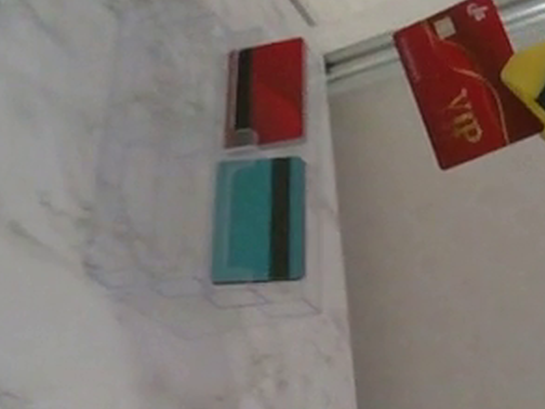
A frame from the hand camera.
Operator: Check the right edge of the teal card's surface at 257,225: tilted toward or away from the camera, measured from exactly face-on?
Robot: toward
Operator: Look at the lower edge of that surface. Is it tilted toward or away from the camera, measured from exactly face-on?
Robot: toward
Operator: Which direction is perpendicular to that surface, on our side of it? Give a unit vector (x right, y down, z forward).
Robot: x=-0.21, y=-0.51, z=-0.83
